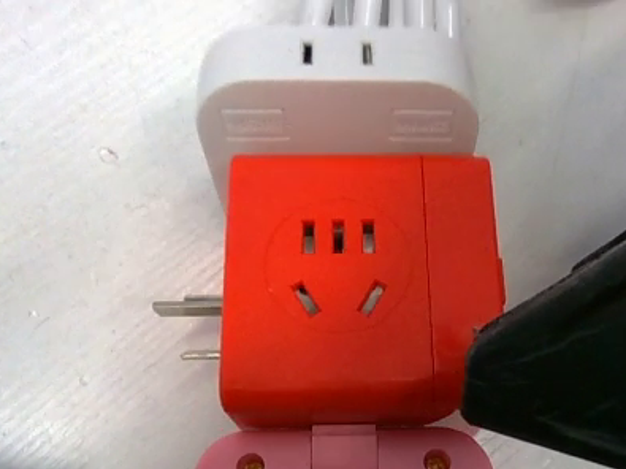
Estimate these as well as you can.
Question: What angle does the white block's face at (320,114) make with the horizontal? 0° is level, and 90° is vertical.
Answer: 69°

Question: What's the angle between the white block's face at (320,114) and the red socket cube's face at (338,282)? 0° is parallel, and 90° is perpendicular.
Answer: 87°

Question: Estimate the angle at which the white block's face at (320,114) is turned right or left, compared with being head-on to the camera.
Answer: 0°

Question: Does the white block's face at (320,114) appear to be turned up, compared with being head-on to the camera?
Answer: no

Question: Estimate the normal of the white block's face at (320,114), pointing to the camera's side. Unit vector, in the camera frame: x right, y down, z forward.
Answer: [0.00, 0.85, -0.53]

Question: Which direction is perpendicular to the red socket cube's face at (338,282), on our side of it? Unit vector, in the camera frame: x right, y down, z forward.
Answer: [-0.05, -0.49, -0.87]

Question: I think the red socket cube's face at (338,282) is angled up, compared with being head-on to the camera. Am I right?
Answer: yes

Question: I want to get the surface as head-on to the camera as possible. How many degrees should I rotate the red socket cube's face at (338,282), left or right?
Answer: turn it right by 1°

